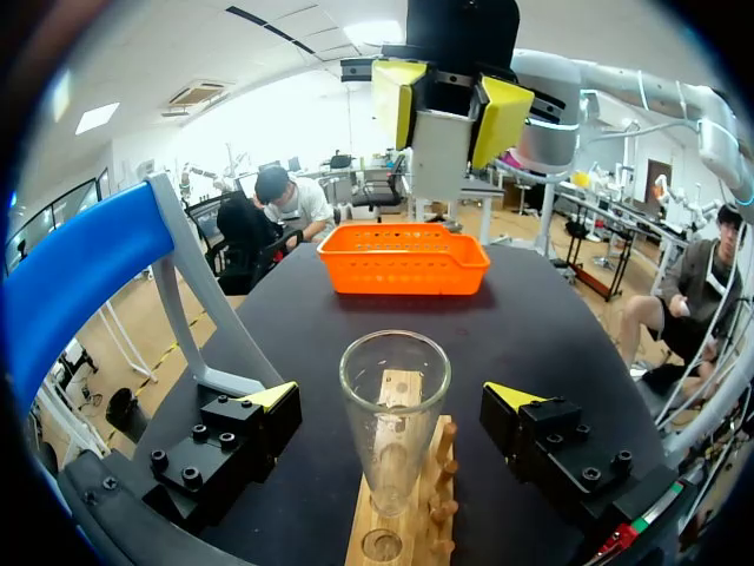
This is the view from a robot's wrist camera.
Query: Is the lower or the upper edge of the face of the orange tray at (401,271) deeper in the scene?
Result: the lower edge
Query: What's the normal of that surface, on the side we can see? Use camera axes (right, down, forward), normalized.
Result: x=-0.12, y=0.65, z=-0.75
